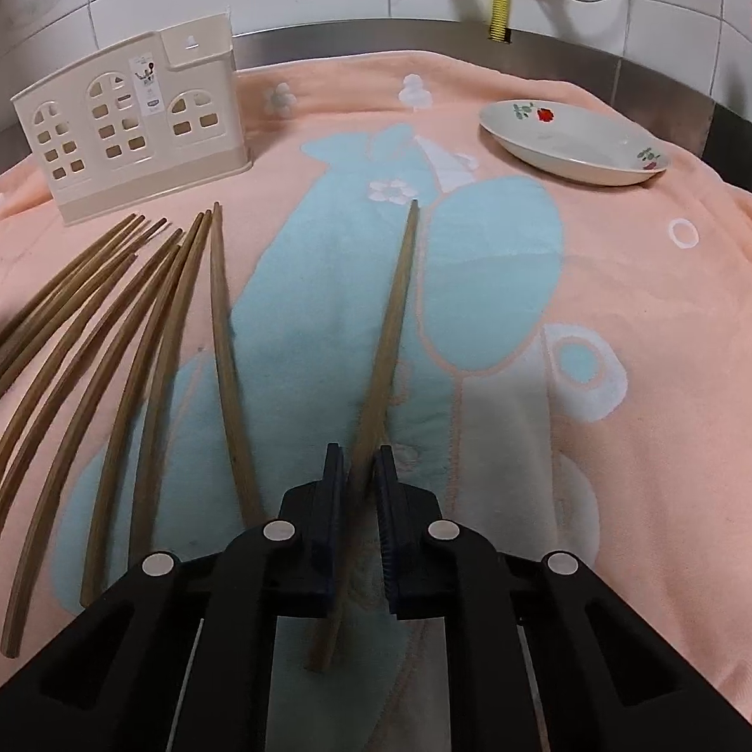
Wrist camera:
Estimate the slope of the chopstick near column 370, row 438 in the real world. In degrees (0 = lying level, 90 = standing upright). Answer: 0 degrees
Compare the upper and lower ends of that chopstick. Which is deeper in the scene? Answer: the upper end
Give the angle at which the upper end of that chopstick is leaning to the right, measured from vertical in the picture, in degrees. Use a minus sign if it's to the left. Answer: 11
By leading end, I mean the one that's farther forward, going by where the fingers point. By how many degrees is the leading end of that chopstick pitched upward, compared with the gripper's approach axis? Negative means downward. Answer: 38
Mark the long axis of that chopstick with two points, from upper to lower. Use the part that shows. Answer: column 413, row 200 and column 319, row 672
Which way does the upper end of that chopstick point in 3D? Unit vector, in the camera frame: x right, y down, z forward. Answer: (0.16, -0.80, 0.57)
